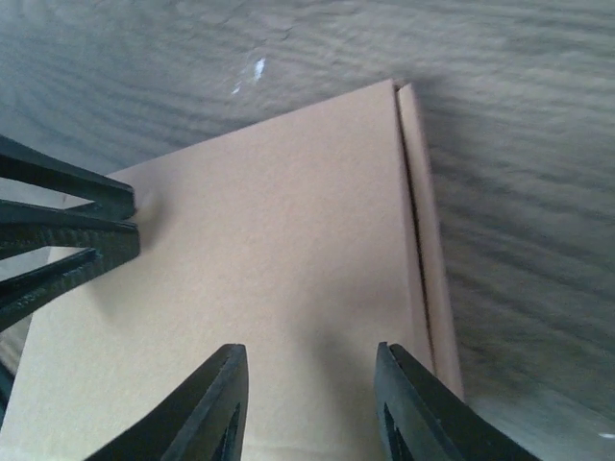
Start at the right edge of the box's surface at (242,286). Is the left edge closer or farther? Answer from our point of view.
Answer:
Farther.
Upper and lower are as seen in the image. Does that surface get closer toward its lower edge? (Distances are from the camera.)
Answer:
Yes.
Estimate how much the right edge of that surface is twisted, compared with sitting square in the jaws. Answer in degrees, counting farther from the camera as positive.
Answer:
-26
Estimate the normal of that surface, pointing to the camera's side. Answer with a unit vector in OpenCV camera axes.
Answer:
(-0.45, -0.26, -0.85)
